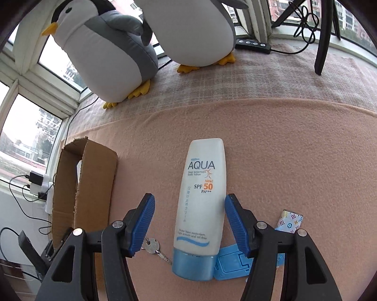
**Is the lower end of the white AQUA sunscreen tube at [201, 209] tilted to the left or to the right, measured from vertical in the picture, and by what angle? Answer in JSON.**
{"direction": "left", "degrees": 6}

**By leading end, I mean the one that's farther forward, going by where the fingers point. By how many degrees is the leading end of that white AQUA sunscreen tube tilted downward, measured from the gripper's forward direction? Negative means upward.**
-55

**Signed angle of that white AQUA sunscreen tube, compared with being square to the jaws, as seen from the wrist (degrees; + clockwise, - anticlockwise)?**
7

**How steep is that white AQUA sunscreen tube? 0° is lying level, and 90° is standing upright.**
3°

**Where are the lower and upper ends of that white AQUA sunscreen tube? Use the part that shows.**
[192, 280] and [207, 137]

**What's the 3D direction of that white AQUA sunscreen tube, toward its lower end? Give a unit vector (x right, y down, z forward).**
x=-0.11, y=0.91, z=-0.40

